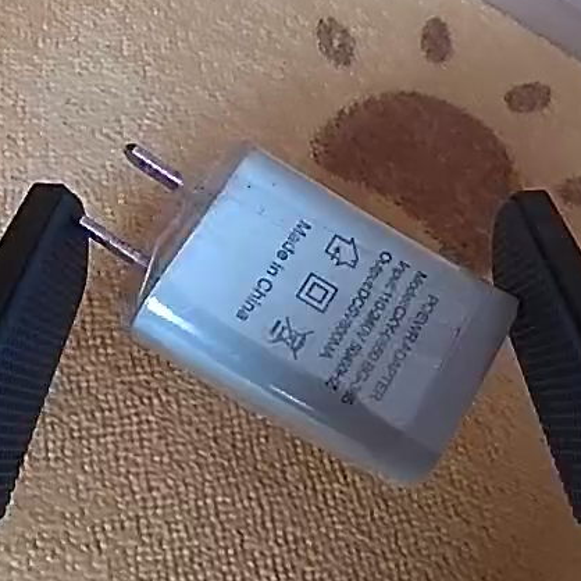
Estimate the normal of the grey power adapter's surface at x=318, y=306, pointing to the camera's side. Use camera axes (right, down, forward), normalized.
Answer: [0.13, -0.30, -0.95]
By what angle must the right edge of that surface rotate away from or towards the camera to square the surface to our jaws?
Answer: turn it towards the camera by 7°
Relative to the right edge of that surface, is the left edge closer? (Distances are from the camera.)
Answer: yes
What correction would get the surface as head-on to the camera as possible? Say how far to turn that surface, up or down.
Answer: turn it down by 17°
